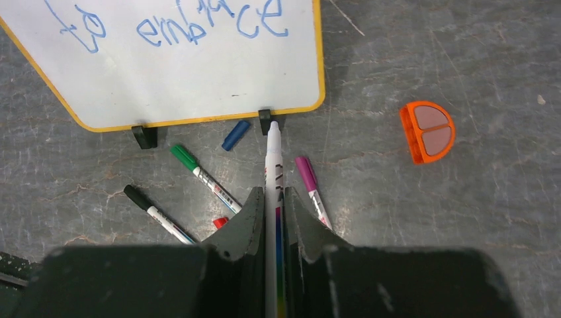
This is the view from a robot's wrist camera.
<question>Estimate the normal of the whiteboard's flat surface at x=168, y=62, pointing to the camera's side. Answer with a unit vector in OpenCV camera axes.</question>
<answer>(-0.05, 0.69, -0.73)</answer>
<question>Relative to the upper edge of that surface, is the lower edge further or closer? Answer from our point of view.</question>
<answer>further</answer>
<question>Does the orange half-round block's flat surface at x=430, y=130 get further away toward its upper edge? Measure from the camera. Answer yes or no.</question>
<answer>yes</answer>
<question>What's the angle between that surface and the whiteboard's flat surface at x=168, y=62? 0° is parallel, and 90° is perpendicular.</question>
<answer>48°</answer>
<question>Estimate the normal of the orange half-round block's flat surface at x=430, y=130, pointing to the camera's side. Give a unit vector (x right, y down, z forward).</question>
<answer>(-0.13, -0.08, -0.99)</answer>
